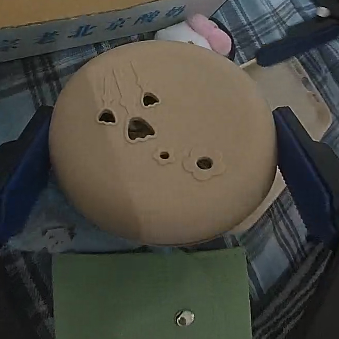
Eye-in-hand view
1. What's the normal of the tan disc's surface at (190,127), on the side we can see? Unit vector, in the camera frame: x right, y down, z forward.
x=0.09, y=-0.36, z=-0.93
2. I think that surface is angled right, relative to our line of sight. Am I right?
yep
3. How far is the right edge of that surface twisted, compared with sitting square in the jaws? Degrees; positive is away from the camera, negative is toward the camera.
4
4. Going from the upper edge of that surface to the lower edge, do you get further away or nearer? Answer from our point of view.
nearer
